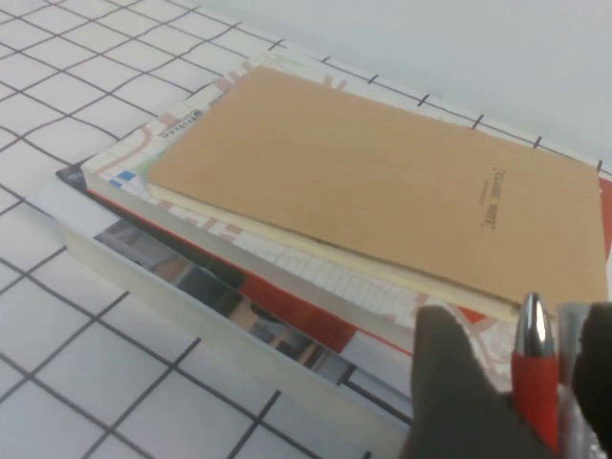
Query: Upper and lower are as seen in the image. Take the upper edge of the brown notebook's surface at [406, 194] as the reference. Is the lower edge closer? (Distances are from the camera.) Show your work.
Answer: Normal (right, down, forward): (0.13, -0.75, -0.64)
Result: Yes
